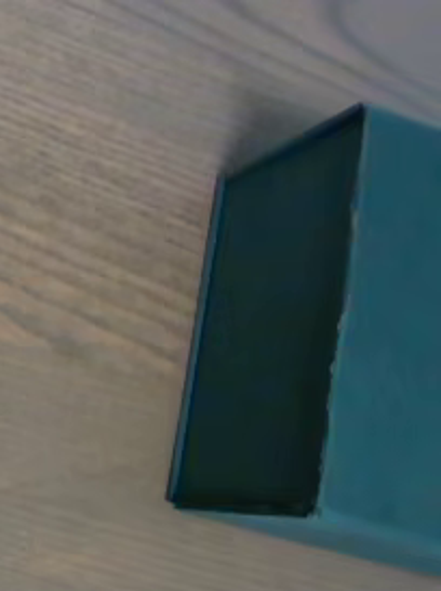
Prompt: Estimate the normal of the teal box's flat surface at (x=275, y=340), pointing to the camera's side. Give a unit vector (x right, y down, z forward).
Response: (-0.77, -0.29, -0.57)

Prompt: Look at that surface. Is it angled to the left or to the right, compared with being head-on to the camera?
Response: Left.

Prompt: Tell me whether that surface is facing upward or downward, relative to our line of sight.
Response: Up.

